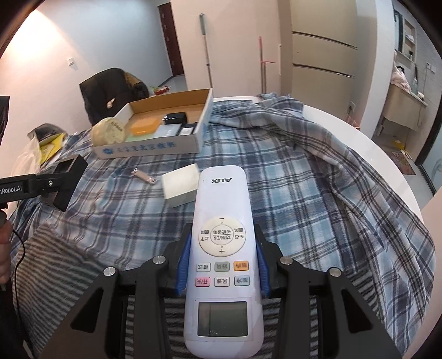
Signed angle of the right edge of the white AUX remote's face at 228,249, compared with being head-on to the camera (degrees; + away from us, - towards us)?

-6

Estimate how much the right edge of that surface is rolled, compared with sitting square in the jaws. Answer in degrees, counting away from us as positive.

-8

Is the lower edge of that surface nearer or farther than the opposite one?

Nearer

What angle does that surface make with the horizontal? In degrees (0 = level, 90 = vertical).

6 degrees

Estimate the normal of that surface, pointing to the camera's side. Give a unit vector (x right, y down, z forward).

(-0.13, -0.74, -0.66)

